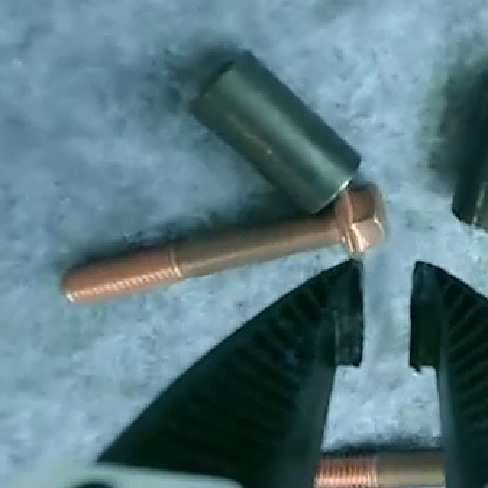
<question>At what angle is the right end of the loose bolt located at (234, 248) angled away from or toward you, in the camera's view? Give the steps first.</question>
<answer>Ends: right (385, 214); left (61, 287)
Axis, left to right (right, down, forward): [0.91, -0.20, -0.36]
Result: 23 degrees toward</answer>
